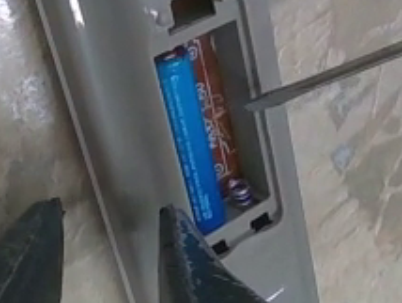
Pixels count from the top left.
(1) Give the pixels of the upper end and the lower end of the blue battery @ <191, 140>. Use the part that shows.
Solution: <171, 51> and <212, 231>
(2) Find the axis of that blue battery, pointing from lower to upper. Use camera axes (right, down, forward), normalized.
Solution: x=-0.19, y=-0.85, z=-0.49
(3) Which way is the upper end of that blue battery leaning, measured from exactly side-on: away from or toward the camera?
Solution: toward the camera
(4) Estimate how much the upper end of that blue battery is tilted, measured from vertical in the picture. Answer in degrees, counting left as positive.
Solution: 13
